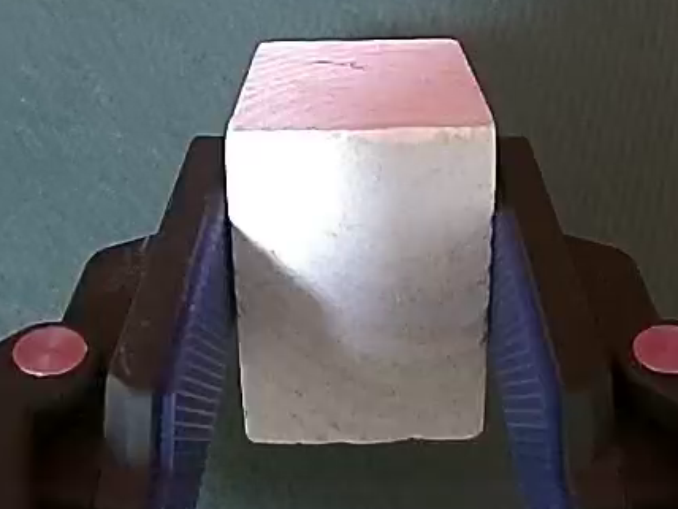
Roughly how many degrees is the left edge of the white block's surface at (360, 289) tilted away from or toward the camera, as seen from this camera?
1° toward the camera
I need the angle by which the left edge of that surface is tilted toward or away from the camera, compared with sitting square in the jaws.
1° toward the camera
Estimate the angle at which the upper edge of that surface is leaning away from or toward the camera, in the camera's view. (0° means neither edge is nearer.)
32° toward the camera
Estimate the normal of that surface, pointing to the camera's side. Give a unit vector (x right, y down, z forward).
x=0.00, y=0.51, z=-0.86
